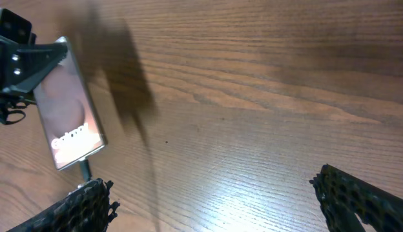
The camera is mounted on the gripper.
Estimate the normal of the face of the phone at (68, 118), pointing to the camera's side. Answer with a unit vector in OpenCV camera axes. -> (-0.20, -0.12, -0.97)
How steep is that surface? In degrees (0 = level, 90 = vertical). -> 15°
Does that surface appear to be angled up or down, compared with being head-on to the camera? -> Up
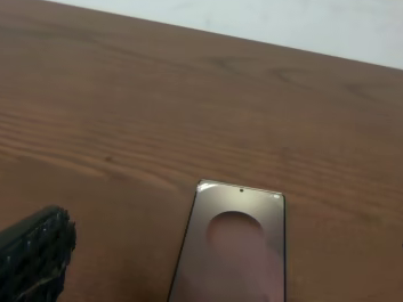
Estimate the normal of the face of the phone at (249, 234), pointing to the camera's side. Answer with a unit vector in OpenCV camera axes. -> (0.09, -0.72, -0.69)
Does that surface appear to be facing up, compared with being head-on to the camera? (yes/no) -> Yes
